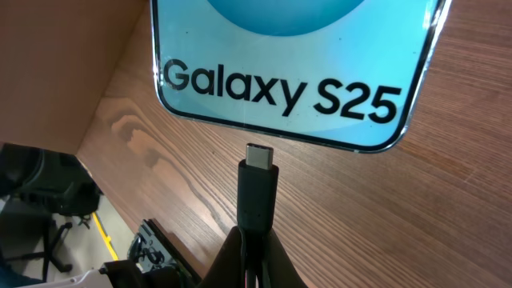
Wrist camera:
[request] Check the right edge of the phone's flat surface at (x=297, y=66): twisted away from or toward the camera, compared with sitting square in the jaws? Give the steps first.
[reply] Normal (right, down, forward): x=-0.29, y=0.31, z=-0.90
Line between the fingertips: x=1.00, y=0.01, z=0.00
Result: Toward
